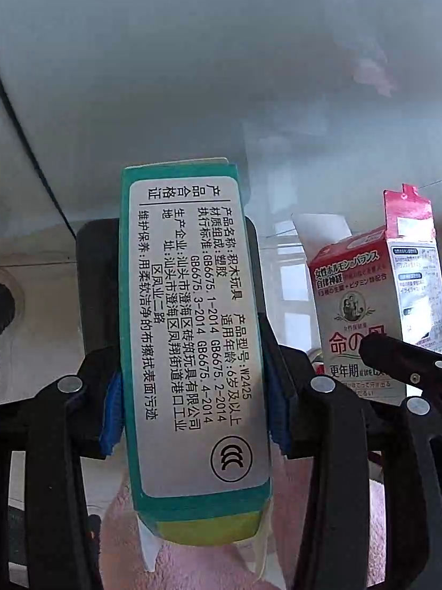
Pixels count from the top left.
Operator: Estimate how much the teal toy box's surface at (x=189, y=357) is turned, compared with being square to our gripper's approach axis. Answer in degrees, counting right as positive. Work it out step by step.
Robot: Normal (right, down, forward): (0.15, -0.20, -0.97)
Fingers: (-0.08, -0.42, 0.90)
Result: 4
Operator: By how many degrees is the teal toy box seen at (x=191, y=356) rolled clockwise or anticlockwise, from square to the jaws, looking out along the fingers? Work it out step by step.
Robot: Ends: upper (x=182, y=161); lower (x=204, y=546)
Axis, lower to upper (right, down, forward): (-0.08, -0.98, 0.19)
Fingers: (-0.08, -0.42, 0.90)
Result: Anticlockwise by 4°.
